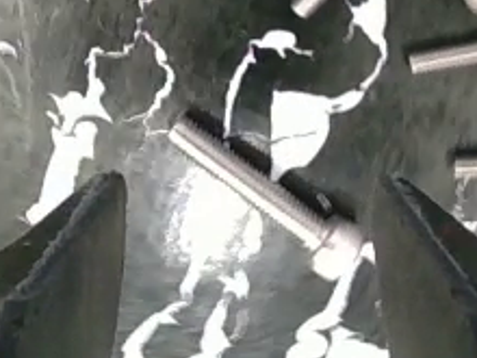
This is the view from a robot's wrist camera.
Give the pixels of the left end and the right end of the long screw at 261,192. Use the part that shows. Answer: 171,128 and 354,256
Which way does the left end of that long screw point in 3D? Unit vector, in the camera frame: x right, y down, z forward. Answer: (-0.80, -0.56, -0.20)
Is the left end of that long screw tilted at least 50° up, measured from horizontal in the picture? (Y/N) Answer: N
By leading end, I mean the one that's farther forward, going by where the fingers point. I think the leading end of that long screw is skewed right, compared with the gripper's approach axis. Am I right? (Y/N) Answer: N
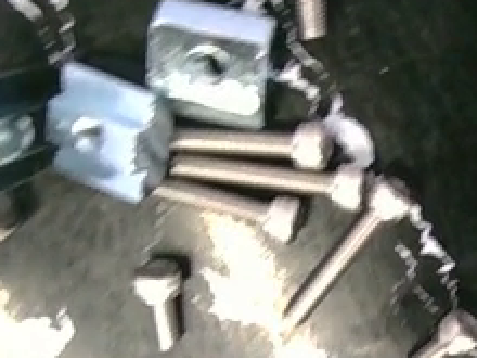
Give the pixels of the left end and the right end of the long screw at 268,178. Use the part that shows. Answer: 168,165 and 364,189
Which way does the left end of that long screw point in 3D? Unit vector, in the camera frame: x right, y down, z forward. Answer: (-0.95, -0.10, 0.29)
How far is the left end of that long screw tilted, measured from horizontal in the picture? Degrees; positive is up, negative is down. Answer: 7
